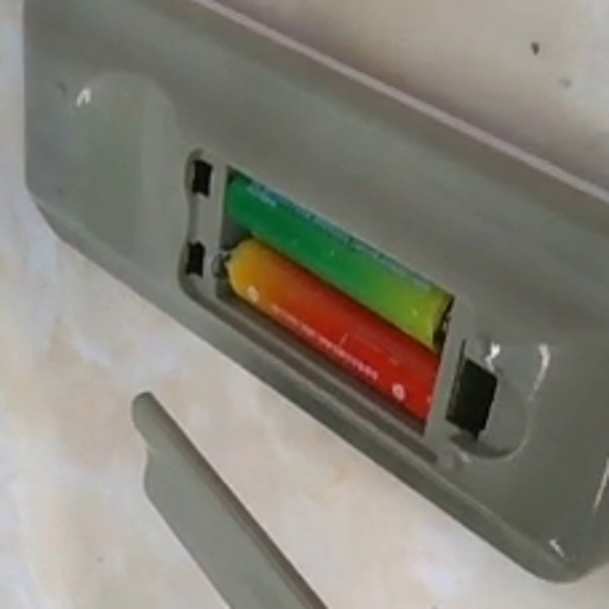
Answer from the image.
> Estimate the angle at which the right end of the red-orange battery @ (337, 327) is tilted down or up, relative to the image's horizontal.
down by 33 degrees
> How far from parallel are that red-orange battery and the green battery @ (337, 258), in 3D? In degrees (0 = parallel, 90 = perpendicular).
0 degrees
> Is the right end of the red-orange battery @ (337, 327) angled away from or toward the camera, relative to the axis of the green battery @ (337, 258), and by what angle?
0 degrees
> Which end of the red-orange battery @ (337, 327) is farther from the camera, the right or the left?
left
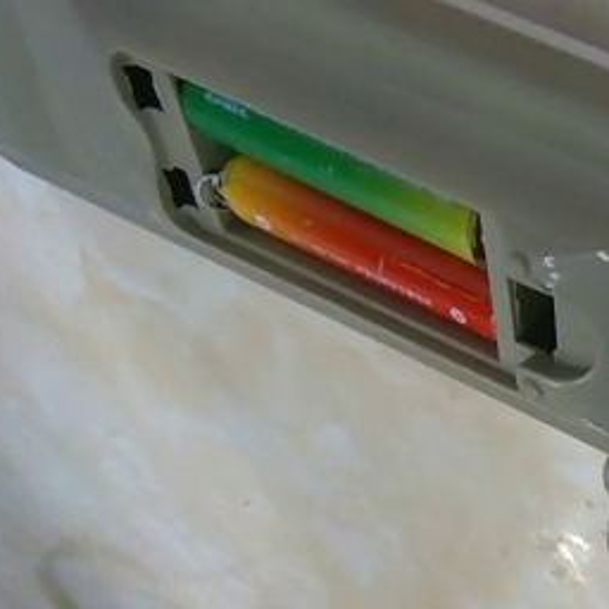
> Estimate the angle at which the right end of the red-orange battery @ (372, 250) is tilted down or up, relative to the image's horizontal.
down by 26 degrees
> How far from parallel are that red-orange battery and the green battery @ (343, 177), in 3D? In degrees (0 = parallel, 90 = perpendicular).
1 degree
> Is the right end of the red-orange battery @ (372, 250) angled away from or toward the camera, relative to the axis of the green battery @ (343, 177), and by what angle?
away by 1 degree
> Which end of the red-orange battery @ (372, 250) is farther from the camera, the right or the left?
left
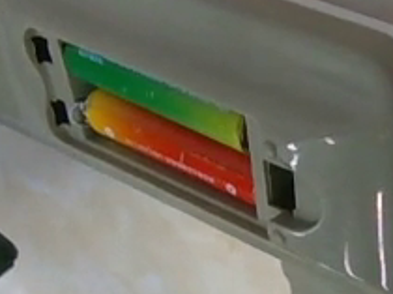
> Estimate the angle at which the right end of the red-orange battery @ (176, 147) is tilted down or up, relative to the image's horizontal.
down by 25 degrees
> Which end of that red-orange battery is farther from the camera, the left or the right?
left
